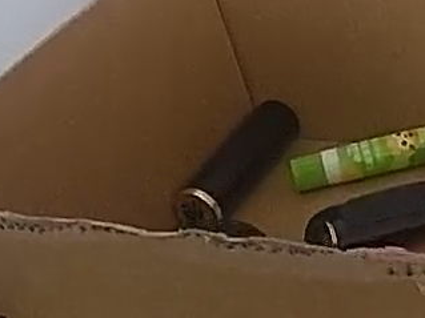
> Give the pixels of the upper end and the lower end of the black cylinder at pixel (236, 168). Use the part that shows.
(288, 105) and (184, 230)
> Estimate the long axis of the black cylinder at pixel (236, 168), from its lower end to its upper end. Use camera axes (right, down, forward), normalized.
x=0.52, y=-0.60, z=0.61
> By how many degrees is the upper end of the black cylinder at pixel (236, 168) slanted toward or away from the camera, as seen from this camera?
38 degrees away
